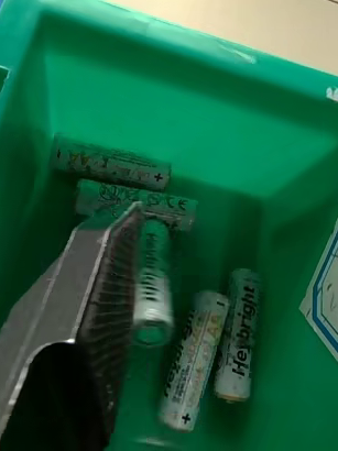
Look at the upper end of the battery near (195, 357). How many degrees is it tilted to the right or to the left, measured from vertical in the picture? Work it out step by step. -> Ends: upper (216, 293); lower (172, 428)
Result: right by 18°
